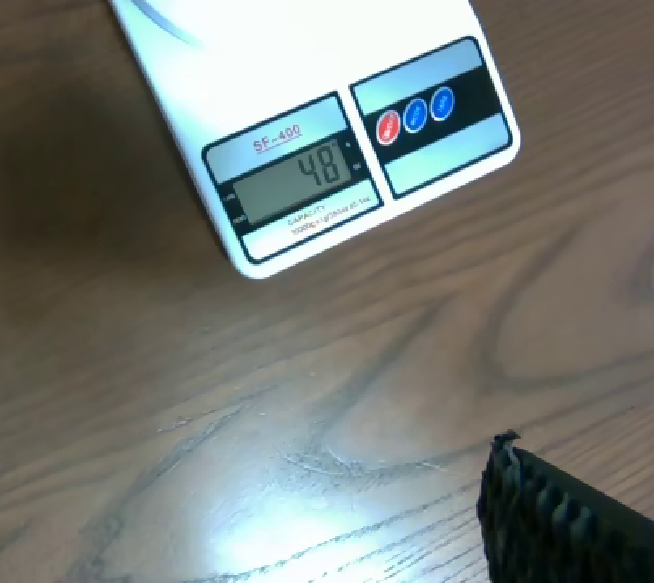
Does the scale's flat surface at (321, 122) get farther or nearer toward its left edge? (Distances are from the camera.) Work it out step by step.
Normal (right, down, forward): [0.32, 0.02, -0.95]
Result: nearer
